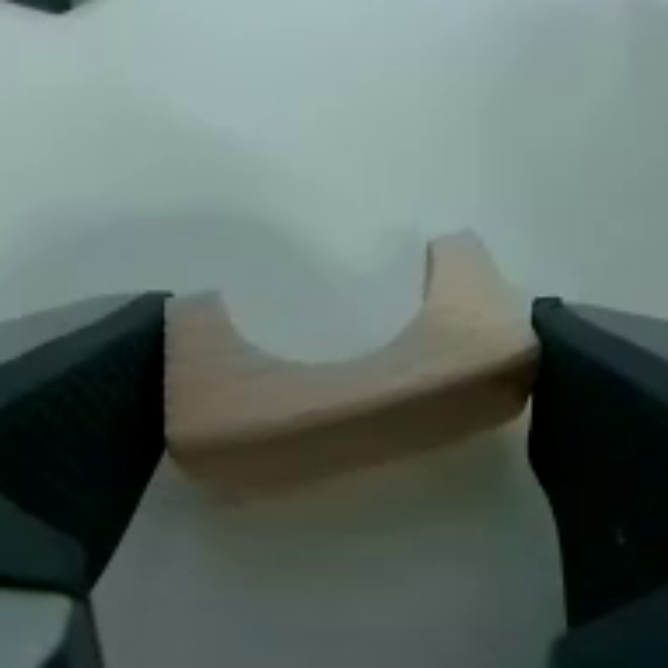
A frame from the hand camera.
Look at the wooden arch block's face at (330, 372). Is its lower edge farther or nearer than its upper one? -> Nearer
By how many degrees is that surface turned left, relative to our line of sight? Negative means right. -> 3
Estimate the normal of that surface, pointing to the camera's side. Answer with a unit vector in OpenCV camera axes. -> (-0.04, -0.55, -0.84)
